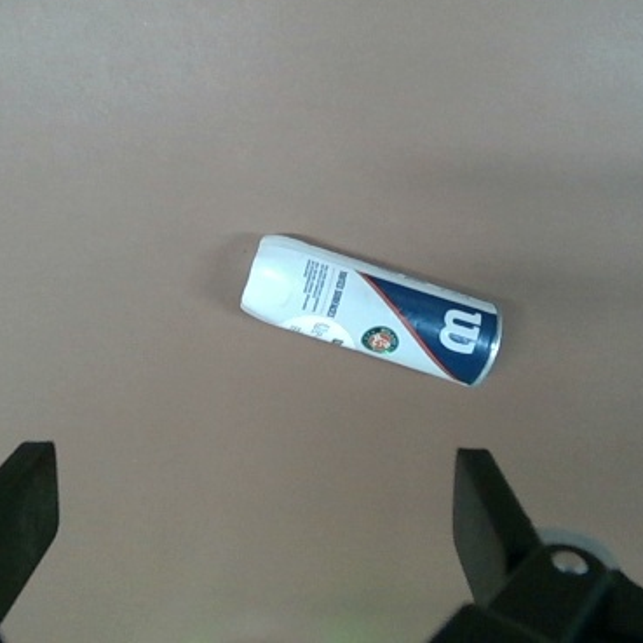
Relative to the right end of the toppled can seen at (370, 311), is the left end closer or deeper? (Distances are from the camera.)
Closer

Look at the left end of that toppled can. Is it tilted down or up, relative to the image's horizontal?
Up

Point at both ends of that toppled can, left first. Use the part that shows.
(249, 269) and (497, 356)

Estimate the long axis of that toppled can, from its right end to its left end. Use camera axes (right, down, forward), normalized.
x=-0.94, y=-0.33, z=-0.08

